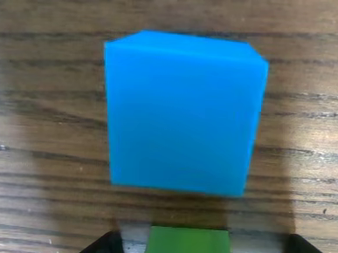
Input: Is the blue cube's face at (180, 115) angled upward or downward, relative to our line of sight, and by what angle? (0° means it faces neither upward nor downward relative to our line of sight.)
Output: downward by 18°
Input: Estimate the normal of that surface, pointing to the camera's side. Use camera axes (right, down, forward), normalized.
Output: x=-0.14, y=0.34, z=-0.93
